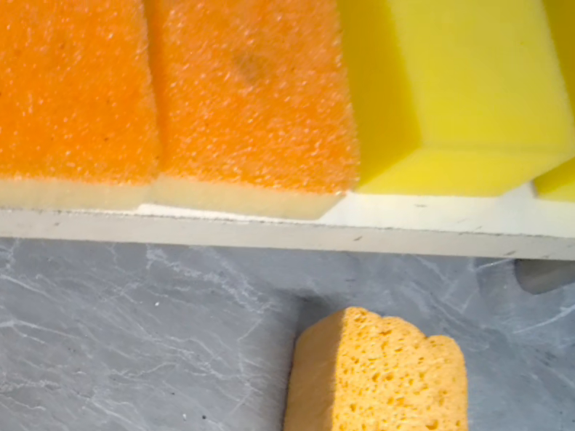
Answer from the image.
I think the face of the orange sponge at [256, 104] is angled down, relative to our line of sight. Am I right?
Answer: no
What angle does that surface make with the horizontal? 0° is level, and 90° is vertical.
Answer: 1 degree
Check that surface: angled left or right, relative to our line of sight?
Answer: right
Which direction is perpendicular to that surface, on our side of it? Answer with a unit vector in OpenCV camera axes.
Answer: x=0.61, y=-0.43, z=-0.66
